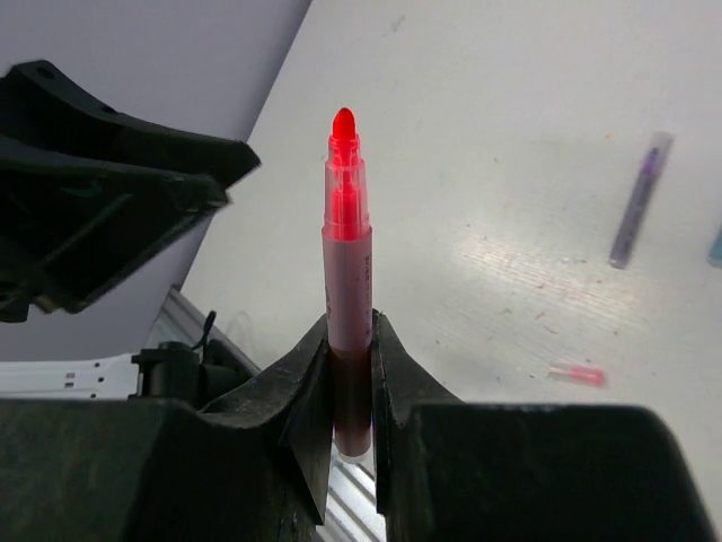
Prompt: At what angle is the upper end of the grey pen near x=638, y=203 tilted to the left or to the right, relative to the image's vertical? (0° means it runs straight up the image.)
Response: Right by 20°

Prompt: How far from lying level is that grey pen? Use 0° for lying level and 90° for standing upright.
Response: 1°

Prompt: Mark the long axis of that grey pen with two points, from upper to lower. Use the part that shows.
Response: x=664, y=133 and x=614, y=267

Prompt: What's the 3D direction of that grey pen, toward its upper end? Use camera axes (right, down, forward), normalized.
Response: (0.37, -0.93, 0.03)

